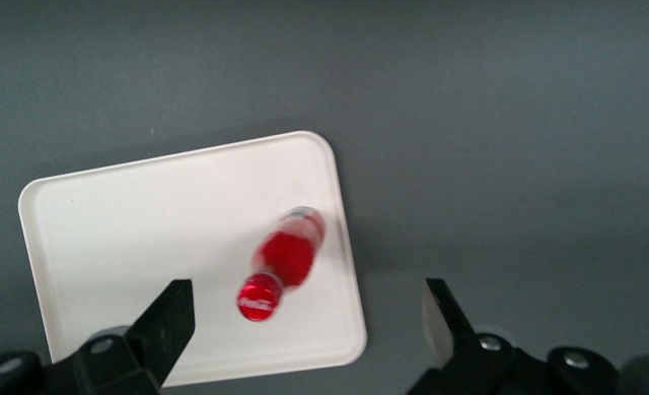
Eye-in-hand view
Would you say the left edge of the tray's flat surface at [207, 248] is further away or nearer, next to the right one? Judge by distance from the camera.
Further away

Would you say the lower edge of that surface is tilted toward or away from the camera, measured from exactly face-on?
Away from the camera

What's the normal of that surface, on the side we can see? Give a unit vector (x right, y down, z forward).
[-0.08, 0.18, -0.98]

